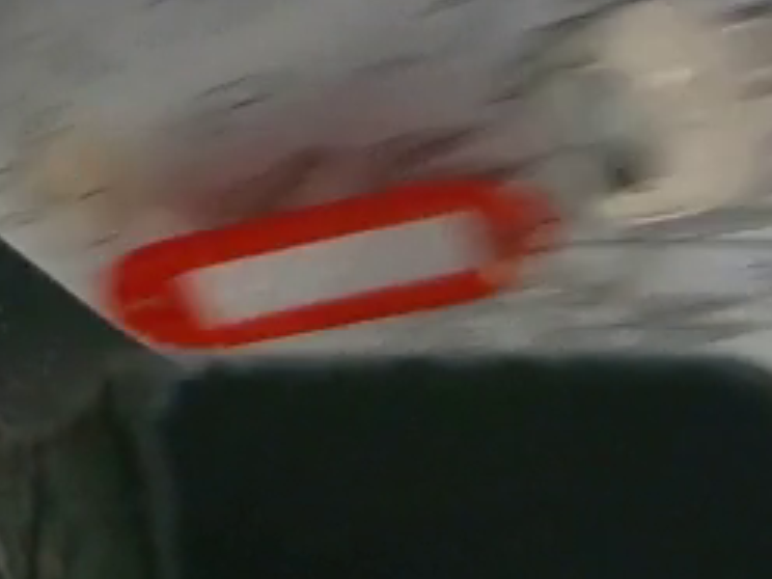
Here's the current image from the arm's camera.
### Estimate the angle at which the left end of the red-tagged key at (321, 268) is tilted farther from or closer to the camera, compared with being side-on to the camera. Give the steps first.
Ends: left (109, 308); right (555, 222)
Axis, right to left (right, down, forward): x=-0.97, y=0.23, z=-0.05
Result: Closer to the camera by 1 deg

